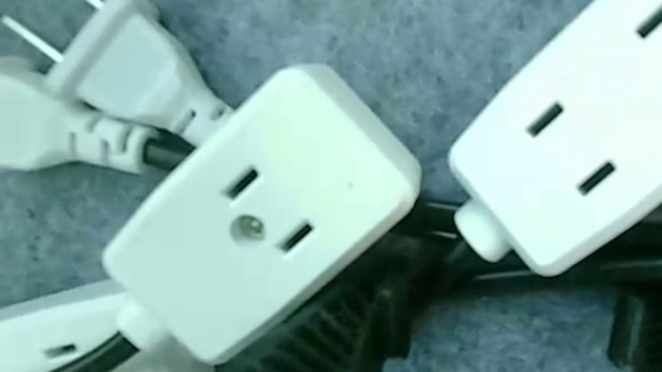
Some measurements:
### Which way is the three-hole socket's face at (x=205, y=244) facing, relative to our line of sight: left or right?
left

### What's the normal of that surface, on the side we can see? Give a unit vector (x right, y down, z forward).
x=-0.32, y=0.21, z=-0.92

